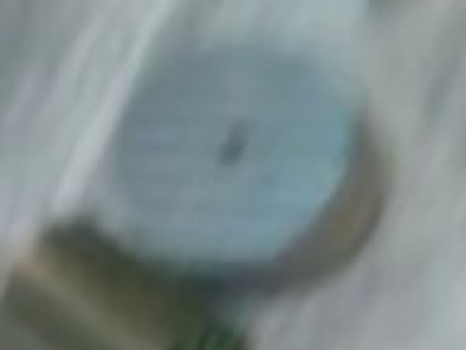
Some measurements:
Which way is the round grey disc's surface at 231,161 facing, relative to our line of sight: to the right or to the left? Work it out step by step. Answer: Normal (right, down, forward): (-0.32, -0.29, -0.90)
Result: left
